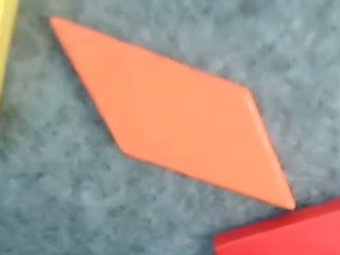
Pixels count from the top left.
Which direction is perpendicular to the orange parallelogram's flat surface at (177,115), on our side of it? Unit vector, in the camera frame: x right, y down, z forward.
[-0.08, 0.20, -0.98]

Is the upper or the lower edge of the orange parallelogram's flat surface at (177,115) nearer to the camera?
Upper.

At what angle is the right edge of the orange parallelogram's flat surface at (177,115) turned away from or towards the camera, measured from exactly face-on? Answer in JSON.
{"direction": "towards", "degrees": 4}

